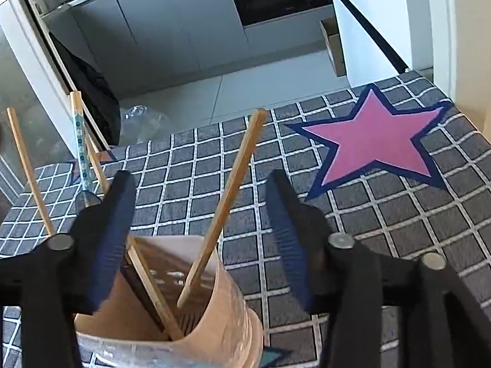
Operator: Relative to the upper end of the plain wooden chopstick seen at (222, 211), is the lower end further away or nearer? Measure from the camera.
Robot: further away
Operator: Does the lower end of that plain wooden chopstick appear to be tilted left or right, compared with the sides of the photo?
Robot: left
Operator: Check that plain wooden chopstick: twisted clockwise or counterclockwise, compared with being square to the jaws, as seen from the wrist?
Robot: clockwise
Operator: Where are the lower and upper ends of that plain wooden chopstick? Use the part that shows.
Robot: (179, 310) and (262, 108)
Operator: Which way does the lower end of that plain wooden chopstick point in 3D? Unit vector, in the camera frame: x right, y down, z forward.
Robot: (-0.34, 0.87, 0.36)
